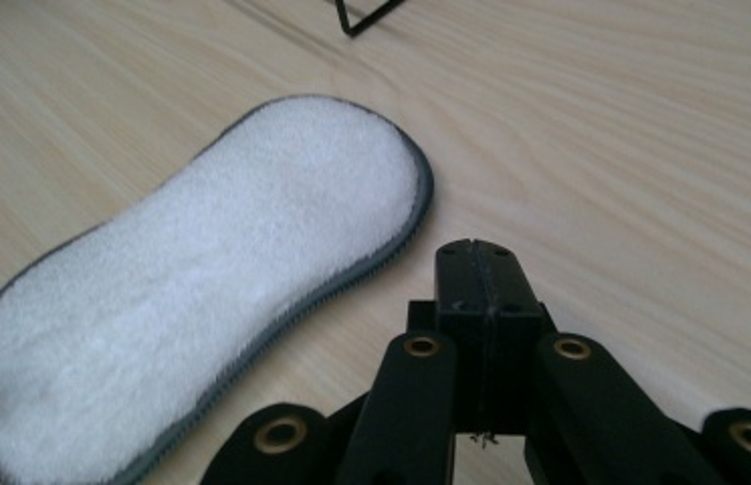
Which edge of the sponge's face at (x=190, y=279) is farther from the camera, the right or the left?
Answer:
Left
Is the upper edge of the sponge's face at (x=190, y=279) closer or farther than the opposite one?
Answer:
Farther
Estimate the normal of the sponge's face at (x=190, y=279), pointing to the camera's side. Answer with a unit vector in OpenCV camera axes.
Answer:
x=-0.10, y=-0.46, z=-0.88
